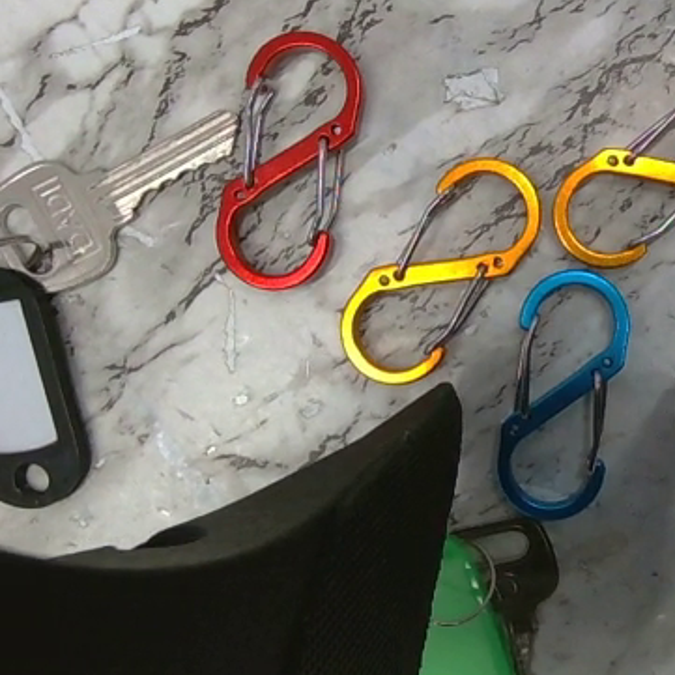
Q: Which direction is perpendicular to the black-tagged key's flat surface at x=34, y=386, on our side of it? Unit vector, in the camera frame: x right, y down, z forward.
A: [-0.38, 0.14, -0.92]
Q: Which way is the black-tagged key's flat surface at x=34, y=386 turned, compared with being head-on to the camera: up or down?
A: down
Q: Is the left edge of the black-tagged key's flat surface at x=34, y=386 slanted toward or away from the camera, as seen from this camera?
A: away from the camera
